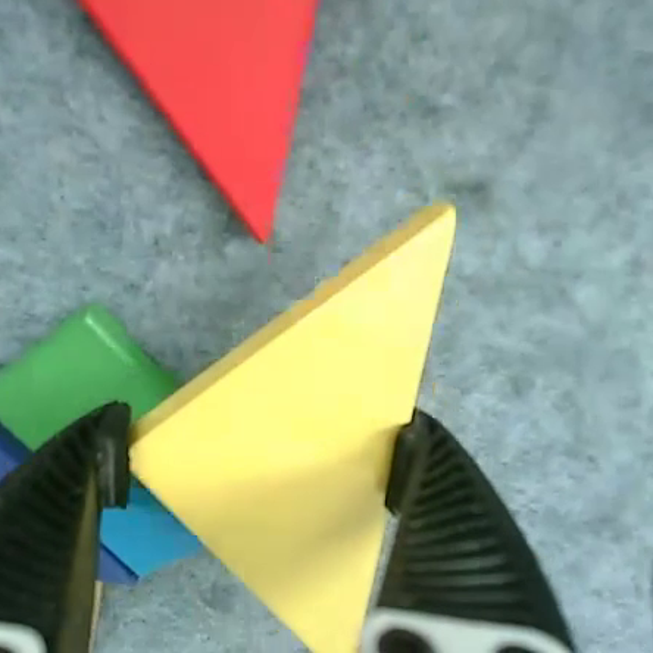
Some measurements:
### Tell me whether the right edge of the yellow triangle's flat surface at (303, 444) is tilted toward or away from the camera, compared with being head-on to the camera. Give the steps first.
Normal (right, down, forward): (0.26, 0.45, -0.86)
Result: Away from the camera

